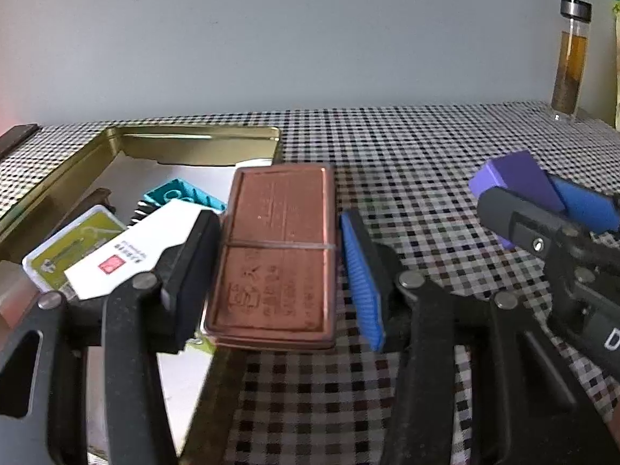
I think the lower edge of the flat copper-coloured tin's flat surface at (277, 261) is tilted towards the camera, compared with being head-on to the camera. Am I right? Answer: yes
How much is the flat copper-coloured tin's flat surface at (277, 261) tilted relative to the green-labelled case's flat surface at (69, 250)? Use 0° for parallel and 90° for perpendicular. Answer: 27°
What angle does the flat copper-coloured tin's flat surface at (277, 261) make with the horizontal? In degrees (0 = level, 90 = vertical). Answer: 17°
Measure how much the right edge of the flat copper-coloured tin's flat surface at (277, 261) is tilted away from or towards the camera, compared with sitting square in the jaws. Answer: 5° towards the camera
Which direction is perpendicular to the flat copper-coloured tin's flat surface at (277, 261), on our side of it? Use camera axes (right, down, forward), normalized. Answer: (-0.01, -0.51, -0.86)
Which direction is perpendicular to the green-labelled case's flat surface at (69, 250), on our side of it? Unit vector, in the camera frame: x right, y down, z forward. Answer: (0.41, -0.62, -0.66)
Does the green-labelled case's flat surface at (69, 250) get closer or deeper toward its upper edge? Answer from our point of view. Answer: deeper
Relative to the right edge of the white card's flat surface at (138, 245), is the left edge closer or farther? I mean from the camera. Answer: farther
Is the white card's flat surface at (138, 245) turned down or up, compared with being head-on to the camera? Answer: up
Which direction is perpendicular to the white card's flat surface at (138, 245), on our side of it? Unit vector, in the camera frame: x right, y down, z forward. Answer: (-0.09, -0.77, -0.63)
